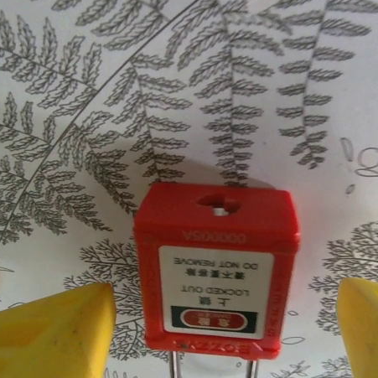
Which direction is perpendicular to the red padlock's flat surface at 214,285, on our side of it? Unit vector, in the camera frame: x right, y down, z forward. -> x=-0.16, y=0.46, z=-0.87
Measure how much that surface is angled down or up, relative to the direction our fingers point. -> 0°
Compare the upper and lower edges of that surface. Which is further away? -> Lower
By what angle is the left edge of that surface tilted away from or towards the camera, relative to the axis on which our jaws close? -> Away by 4°
